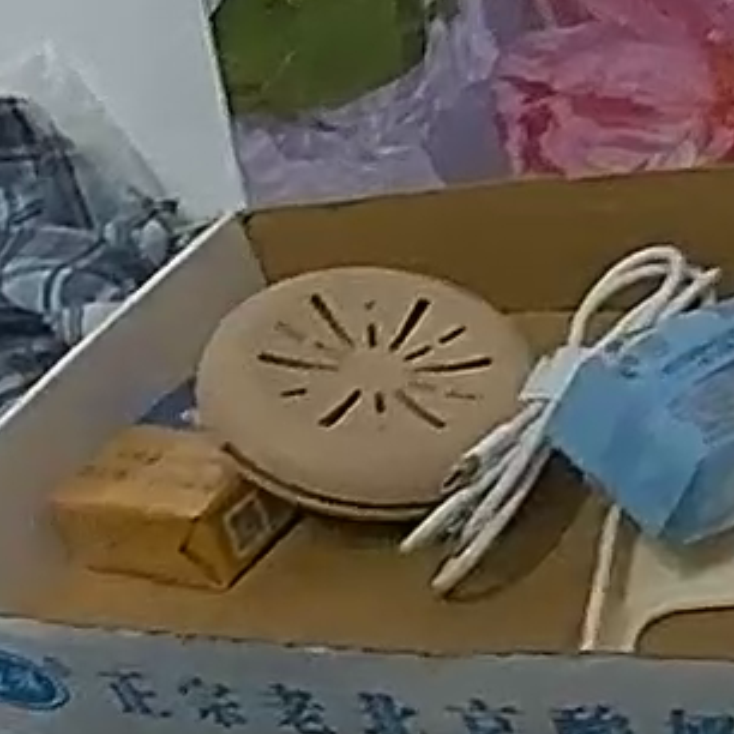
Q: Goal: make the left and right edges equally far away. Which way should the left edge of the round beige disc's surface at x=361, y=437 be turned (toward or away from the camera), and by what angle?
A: turn it away from the camera by 5 degrees
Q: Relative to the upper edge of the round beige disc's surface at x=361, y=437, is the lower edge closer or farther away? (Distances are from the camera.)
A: closer
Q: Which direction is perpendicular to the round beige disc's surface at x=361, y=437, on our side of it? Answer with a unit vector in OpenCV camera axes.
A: (0.06, -0.77, -0.64)
